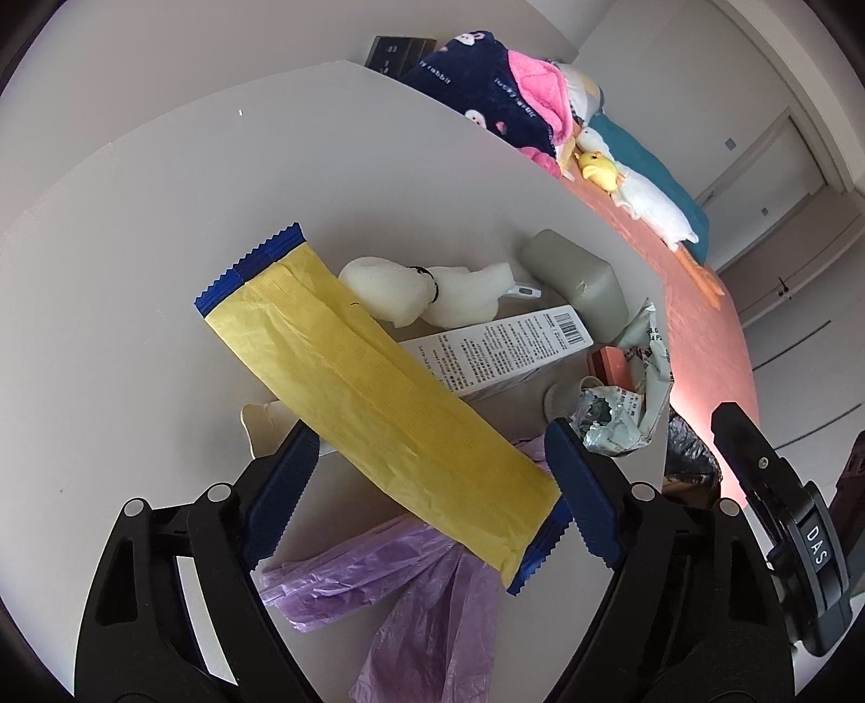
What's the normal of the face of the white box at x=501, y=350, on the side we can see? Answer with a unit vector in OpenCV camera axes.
[0.39, -0.41, -0.82]
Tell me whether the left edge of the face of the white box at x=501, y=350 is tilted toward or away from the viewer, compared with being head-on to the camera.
Toward.
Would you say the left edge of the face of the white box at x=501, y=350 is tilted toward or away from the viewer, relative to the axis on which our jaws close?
Toward.
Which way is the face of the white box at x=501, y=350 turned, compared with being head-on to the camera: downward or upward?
Up.
